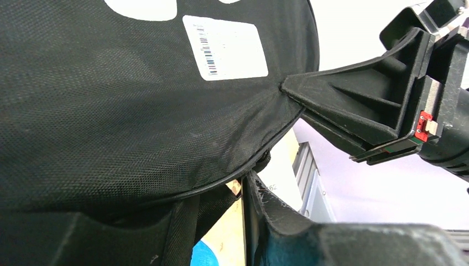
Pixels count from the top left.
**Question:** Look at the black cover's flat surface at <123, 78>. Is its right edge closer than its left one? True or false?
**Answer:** False

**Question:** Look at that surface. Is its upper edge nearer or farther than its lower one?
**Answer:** Farther

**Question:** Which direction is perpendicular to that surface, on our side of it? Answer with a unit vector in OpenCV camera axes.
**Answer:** x=0.66, y=-0.27, z=-0.70

